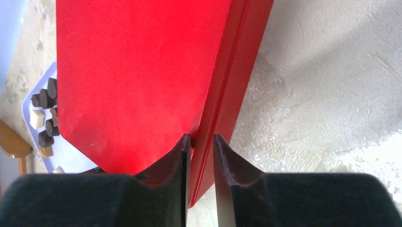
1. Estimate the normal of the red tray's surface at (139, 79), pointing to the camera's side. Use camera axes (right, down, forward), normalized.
x=-0.53, y=0.17, z=-0.83
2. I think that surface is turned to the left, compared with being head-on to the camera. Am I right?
Yes
